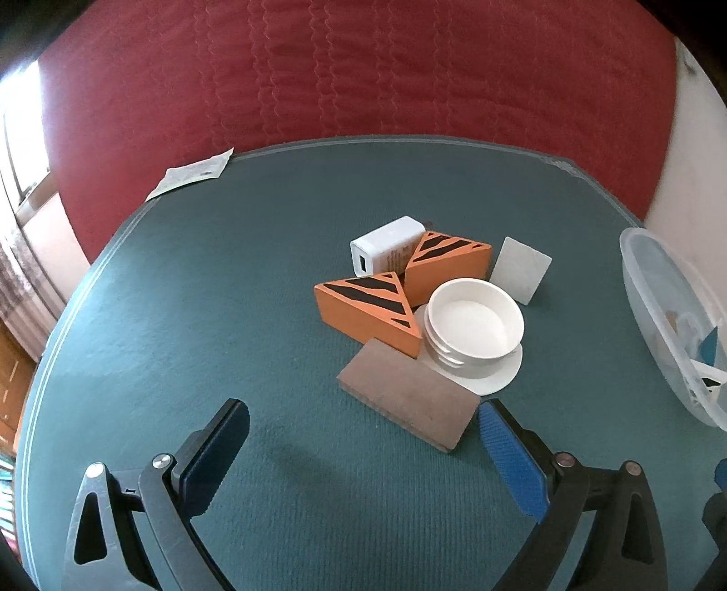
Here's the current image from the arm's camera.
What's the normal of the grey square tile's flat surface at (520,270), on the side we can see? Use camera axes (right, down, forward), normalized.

x=-0.55, y=0.64, z=-0.55

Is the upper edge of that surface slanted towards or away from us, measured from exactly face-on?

Towards.

